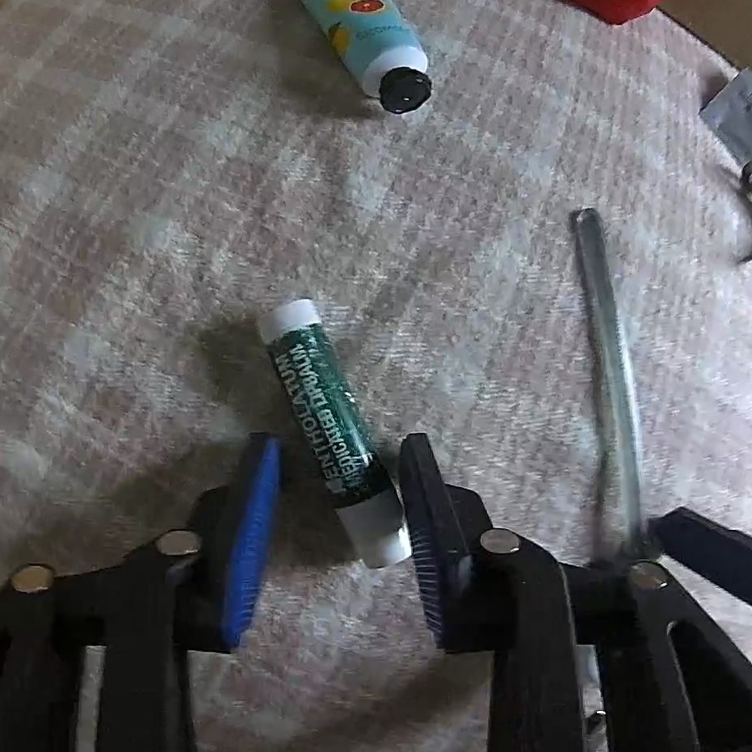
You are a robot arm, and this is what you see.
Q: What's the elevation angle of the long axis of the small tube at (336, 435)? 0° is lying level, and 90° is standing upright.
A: 2 degrees
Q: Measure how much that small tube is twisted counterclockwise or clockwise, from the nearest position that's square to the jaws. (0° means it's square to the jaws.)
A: counterclockwise by 26 degrees
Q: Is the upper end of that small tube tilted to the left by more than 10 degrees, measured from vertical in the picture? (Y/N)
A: Y
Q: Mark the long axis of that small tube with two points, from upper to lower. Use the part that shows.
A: (280, 305) and (394, 563)
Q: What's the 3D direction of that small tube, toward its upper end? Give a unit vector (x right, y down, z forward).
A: (-0.40, -0.92, 0.02)
